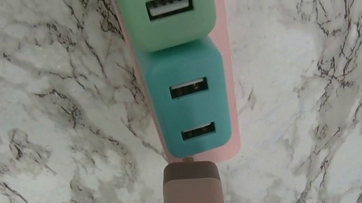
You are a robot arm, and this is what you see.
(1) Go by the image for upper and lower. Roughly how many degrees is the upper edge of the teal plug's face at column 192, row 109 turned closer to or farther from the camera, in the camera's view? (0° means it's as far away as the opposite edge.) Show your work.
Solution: Normal (right, down, forward): x=0.21, y=0.48, z=-0.85
Result: Closer by 31°
